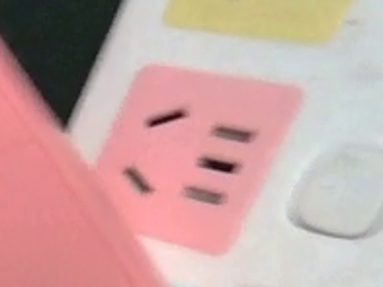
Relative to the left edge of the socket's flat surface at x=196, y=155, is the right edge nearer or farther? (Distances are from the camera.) Nearer
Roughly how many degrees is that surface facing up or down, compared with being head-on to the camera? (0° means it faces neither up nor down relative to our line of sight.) Up by 25°
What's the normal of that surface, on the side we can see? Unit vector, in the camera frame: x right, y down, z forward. [-0.23, -0.42, -0.88]
